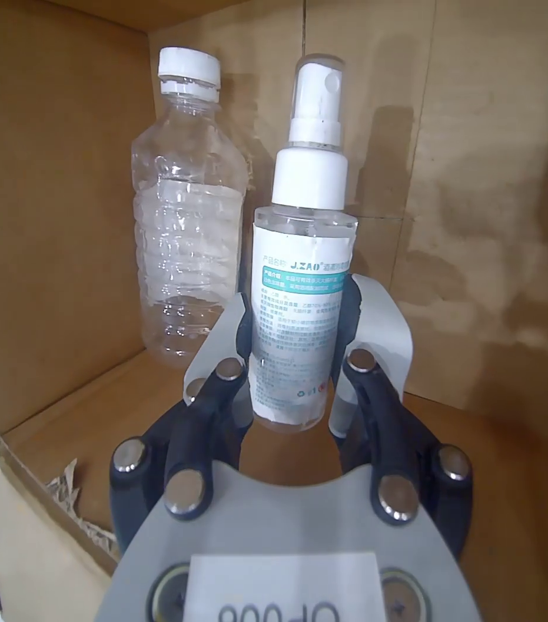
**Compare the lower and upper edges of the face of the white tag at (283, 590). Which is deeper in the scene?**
upper

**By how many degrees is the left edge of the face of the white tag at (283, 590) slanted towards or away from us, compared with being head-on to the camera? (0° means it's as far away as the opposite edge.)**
away by 1 degree

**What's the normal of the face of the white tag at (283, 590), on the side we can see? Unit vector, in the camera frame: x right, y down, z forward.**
(-0.04, -0.83, -0.56)

